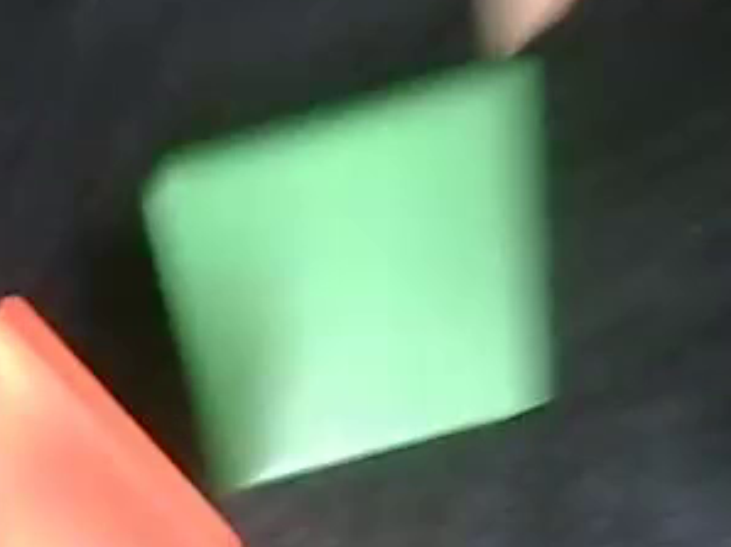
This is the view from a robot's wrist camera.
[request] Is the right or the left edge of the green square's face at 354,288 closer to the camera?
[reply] Left
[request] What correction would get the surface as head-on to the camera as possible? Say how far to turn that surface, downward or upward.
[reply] Turn it 19° up
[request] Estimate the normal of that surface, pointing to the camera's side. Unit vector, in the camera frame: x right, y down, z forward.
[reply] [0.32, 0.30, -0.90]
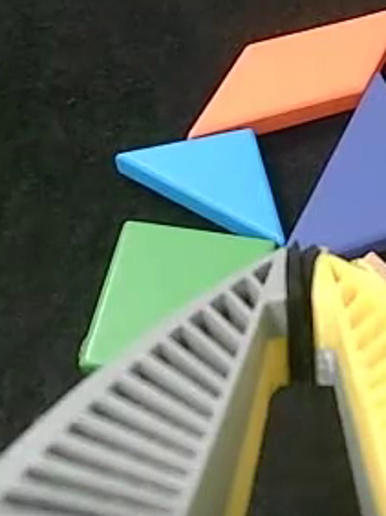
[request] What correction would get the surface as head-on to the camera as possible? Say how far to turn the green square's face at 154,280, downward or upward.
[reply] Turn it 26° down
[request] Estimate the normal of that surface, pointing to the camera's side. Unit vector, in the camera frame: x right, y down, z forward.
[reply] [-0.08, -0.46, -0.88]
